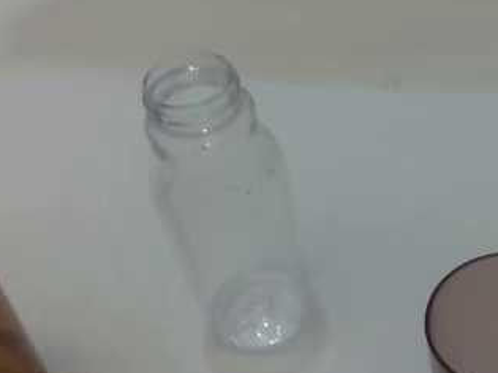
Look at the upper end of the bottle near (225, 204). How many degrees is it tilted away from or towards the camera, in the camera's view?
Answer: Towards the camera by 44 deg.
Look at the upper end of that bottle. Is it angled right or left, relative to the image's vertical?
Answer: Left.
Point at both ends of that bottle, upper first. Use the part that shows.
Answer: (183, 55) and (267, 351)
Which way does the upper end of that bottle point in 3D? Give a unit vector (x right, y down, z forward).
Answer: x=-0.18, y=-0.72, z=-0.67
